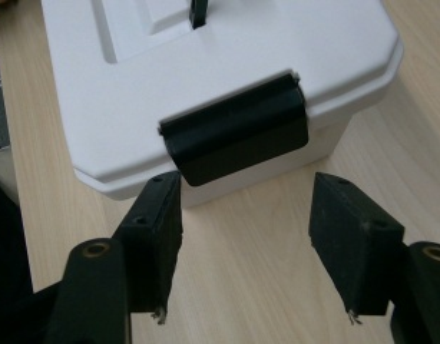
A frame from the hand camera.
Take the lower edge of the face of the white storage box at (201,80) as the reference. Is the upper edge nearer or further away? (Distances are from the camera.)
Further away.
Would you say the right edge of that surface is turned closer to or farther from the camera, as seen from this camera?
Closer.
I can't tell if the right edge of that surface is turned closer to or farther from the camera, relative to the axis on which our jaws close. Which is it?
Closer.
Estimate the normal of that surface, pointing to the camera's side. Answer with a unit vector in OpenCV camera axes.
[-0.16, -0.26, -0.95]
